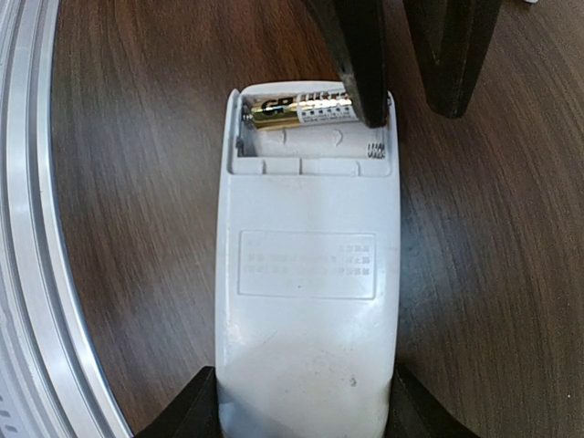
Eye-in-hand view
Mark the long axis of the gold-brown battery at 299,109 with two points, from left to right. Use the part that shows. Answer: 242,116 and 356,106
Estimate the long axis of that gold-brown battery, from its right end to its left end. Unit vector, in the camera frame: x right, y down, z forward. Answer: (-0.98, 0.02, 0.22)
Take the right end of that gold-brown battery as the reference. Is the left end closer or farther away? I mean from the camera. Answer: Farther away.
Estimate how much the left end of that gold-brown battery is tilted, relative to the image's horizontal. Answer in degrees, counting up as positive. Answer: -5
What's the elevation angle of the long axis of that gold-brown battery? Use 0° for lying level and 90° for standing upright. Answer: 7°.
